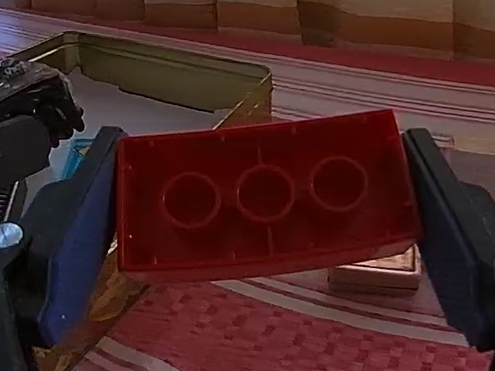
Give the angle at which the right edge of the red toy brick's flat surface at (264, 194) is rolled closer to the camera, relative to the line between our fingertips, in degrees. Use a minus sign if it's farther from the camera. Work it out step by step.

Normal (right, down, forward): (-0.07, -0.24, -0.97)
Line between the fingertips: (1.00, 0.01, -0.02)
Result: 3

